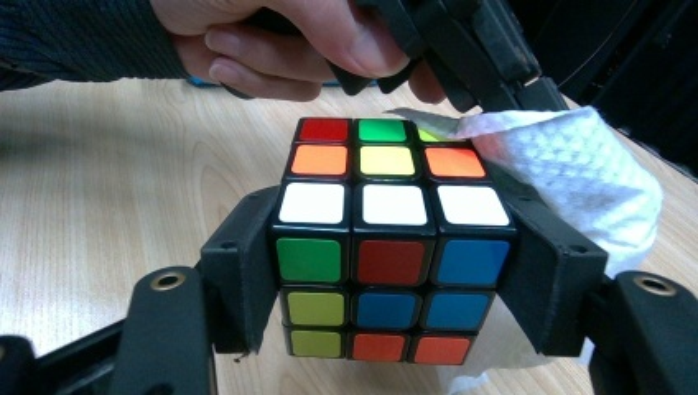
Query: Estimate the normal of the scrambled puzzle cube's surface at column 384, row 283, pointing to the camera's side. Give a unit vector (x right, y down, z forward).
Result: (-0.01, 0.58, -0.81)
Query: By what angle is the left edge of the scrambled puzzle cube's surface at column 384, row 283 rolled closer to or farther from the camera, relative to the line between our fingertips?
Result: 1° farther
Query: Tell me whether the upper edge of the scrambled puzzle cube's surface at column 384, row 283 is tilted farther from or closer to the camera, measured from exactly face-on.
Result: Closer
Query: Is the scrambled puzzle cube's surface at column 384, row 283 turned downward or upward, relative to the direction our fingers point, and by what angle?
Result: 18° down
